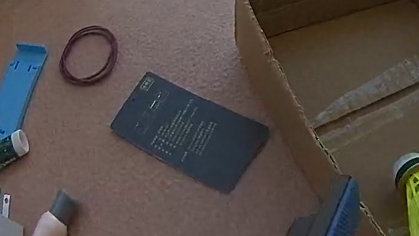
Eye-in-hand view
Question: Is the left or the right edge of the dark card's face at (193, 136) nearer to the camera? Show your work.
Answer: Normal (right, down, forward): (-0.11, -0.47, -0.88)
Result: the right edge

